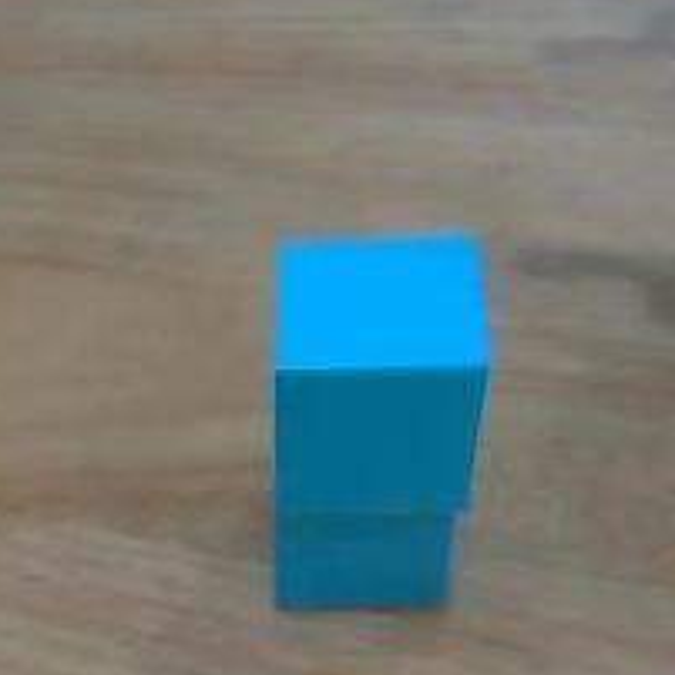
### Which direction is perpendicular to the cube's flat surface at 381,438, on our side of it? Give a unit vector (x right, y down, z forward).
[0.01, 0.68, -0.73]

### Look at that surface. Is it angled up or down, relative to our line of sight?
down

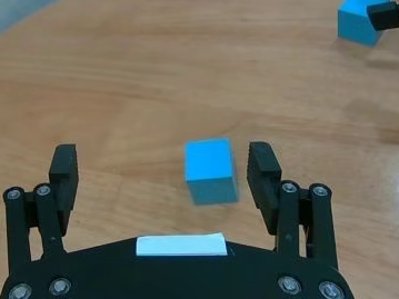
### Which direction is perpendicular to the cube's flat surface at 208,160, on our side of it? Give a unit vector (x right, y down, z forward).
[-0.18, -0.57, -0.80]

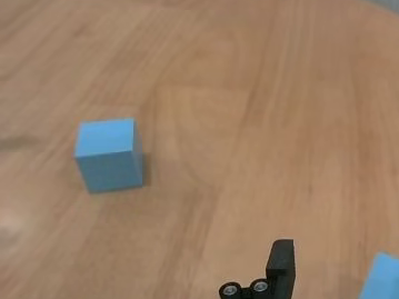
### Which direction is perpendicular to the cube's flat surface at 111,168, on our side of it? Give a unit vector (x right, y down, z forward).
[0.07, 0.66, -0.75]

